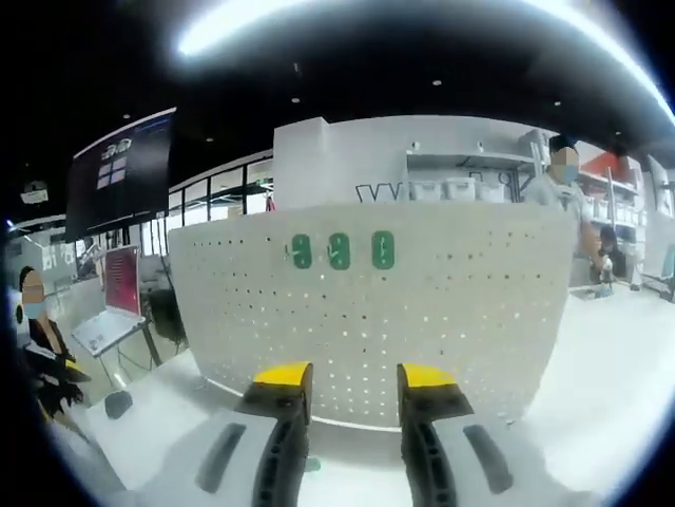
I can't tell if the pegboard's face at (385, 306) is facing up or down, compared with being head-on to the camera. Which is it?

Down

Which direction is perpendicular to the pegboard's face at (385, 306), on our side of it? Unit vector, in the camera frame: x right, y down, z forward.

[-0.29, 0.14, -0.95]

